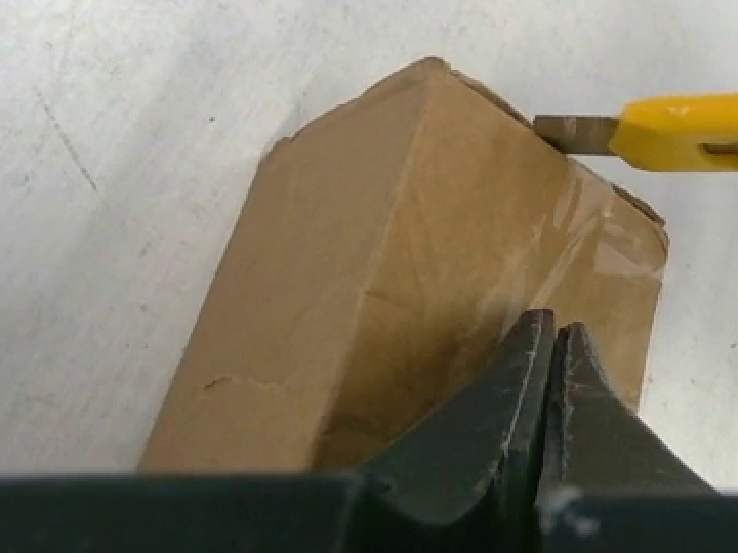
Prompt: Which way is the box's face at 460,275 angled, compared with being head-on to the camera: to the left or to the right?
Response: Right.

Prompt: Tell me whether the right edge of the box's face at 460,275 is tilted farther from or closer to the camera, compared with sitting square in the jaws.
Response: Farther.

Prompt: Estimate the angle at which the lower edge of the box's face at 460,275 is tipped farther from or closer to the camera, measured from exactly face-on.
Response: Closer by 5 deg.

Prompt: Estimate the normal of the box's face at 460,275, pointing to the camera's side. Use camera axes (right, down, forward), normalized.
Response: x=0.52, y=-0.07, z=-0.85

